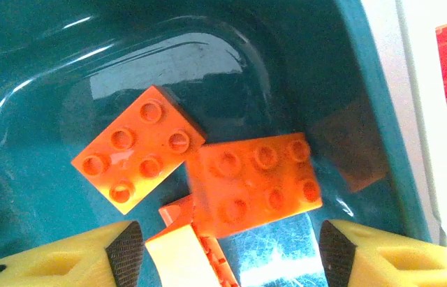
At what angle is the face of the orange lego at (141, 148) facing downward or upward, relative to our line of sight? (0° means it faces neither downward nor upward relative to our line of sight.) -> 9° down
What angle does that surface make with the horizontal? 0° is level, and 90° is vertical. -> 4°
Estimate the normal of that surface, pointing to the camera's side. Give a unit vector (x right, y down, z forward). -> (0.00, 0.13, -0.99)
